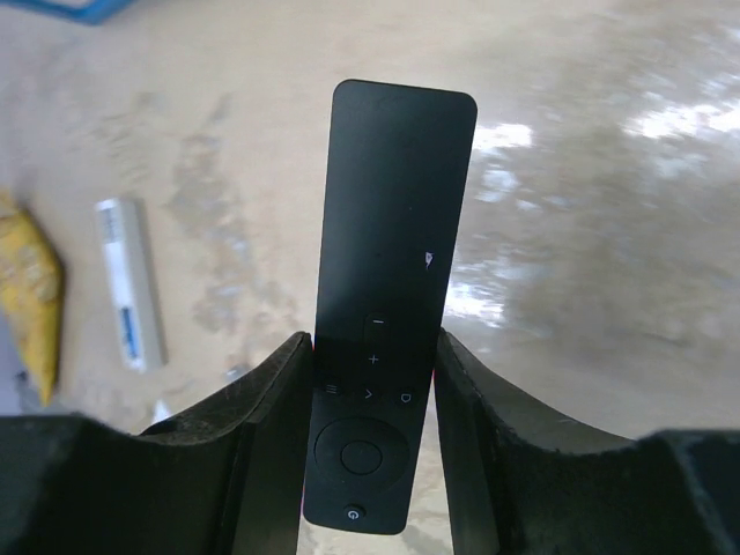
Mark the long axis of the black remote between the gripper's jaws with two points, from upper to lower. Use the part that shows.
(404,86) and (355,531)

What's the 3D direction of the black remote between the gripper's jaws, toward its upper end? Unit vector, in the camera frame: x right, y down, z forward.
x=0.10, y=-0.95, z=-0.30

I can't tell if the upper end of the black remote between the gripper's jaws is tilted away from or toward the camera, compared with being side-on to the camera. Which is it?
Toward the camera

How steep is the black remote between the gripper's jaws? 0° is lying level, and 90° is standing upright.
0 degrees

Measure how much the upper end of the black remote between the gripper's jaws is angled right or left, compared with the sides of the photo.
Right by 6 degrees

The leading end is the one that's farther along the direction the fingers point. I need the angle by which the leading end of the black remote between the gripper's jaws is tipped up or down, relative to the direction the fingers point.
Up by 58 degrees

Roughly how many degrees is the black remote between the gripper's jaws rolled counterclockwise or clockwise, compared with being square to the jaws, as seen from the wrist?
Clockwise by 7 degrees

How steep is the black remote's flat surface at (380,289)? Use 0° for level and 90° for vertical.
34 degrees

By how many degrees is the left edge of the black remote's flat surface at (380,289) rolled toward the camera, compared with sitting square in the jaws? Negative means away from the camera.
-3

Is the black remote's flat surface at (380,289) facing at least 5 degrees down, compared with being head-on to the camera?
Yes

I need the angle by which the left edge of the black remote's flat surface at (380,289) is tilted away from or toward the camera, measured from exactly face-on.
Away from the camera by 3 degrees

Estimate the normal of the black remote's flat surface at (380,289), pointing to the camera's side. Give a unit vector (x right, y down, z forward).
x=-0.07, y=0.29, z=-0.95

